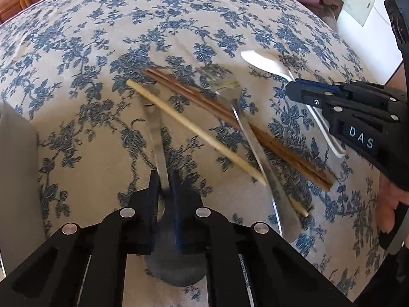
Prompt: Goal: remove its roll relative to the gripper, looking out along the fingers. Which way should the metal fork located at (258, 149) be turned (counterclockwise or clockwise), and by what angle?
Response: Turn it 24 deg clockwise

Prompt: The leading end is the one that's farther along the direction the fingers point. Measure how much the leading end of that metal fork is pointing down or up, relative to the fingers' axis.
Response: 50 deg up

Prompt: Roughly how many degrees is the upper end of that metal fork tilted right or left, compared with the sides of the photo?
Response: 25 deg left

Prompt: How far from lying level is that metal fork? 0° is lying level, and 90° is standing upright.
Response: 4 deg

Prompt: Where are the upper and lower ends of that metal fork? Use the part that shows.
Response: (209, 62) and (293, 241)

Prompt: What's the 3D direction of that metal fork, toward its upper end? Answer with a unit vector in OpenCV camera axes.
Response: x=-0.39, y=-0.90, z=0.20

